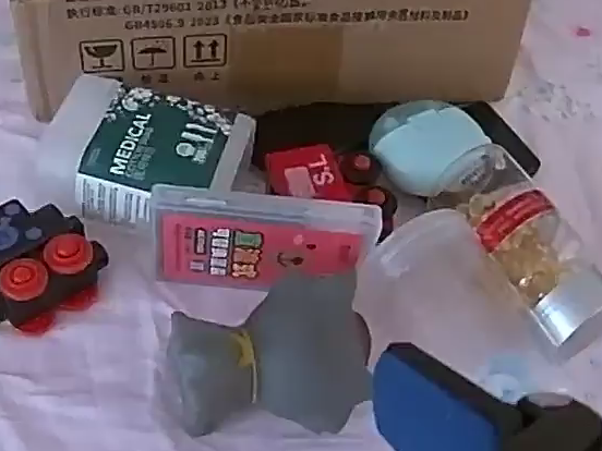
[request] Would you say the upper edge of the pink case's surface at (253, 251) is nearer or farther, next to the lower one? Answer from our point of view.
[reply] Nearer.
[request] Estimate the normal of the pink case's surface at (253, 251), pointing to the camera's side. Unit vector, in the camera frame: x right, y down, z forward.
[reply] [-0.04, 0.79, -0.61]
